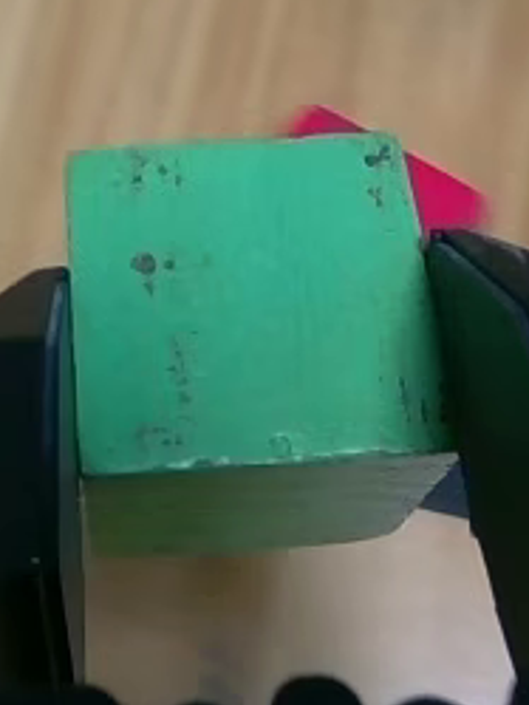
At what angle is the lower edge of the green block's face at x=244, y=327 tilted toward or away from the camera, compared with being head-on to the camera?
Toward by 23 degrees
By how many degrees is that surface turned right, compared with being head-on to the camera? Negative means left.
6
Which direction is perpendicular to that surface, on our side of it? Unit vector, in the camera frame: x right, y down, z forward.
(0.12, -0.37, -0.92)
